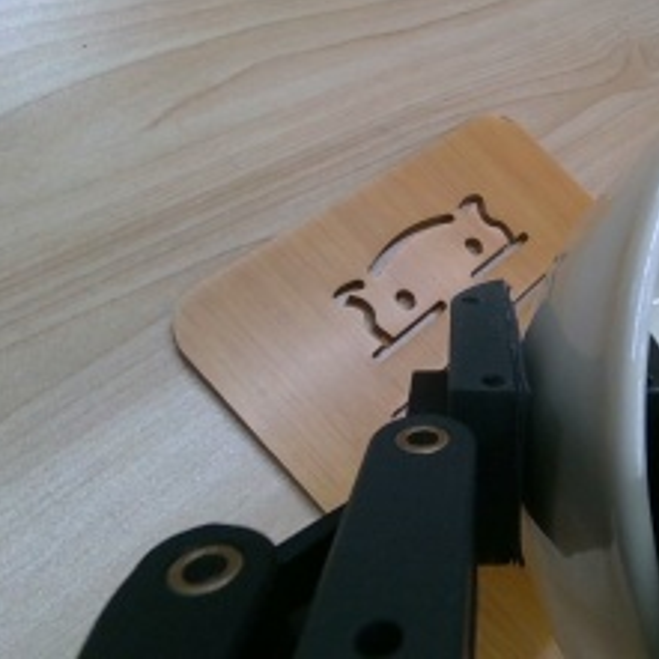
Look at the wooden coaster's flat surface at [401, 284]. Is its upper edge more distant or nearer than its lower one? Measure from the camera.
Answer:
more distant
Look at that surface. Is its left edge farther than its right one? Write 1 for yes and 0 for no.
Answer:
0
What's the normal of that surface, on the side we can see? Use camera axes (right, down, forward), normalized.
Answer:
(0.18, -0.42, -0.89)
